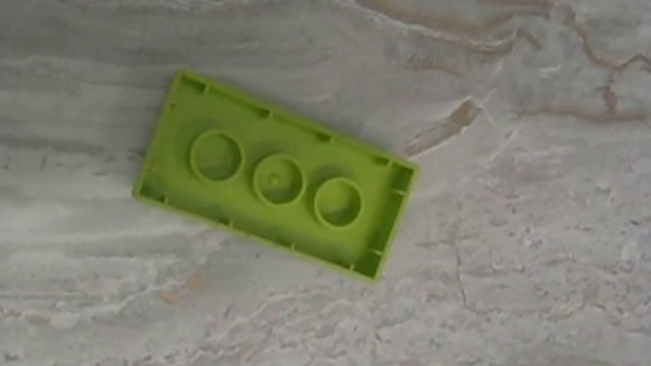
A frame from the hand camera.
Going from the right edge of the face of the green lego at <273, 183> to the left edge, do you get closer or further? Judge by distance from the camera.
closer

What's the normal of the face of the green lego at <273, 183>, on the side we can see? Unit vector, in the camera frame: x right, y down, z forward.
x=0.24, y=0.07, z=-0.97

